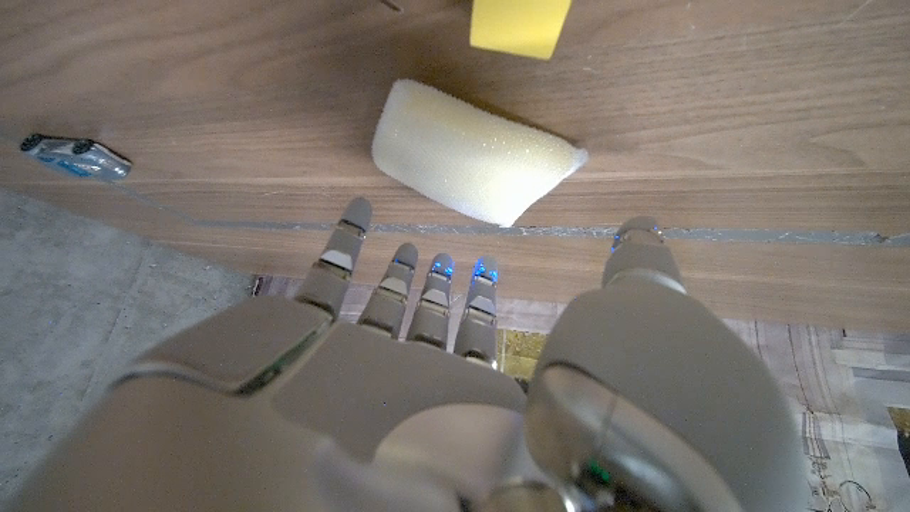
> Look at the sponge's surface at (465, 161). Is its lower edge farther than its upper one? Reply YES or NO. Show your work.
Normal (right, down, forward): (-0.13, 0.90, -0.42)
Result: YES
